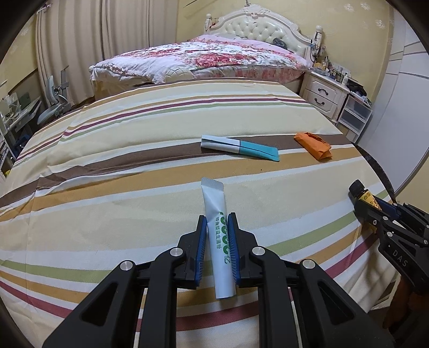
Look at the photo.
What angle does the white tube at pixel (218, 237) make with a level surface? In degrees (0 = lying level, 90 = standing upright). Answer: 0°.
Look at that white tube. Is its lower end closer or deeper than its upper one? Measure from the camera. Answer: Closer.
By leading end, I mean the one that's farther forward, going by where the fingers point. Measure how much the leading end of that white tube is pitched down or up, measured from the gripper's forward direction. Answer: Up by 36°.
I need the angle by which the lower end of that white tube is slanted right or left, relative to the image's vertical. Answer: Right by 7°.
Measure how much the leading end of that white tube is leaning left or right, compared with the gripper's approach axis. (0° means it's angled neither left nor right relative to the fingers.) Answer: Left by 8°.
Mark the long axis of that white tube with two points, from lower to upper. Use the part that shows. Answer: (226, 297) and (210, 176)
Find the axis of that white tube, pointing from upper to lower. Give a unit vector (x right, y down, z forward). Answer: x=0.10, y=0.76, z=-0.65
